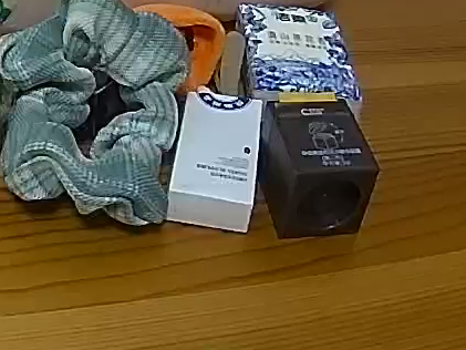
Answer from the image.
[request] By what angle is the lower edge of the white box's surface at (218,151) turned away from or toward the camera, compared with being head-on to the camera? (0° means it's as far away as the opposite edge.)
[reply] Toward by 48°
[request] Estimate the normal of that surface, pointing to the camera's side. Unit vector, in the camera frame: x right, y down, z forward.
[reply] (0.12, -0.72, -0.68)
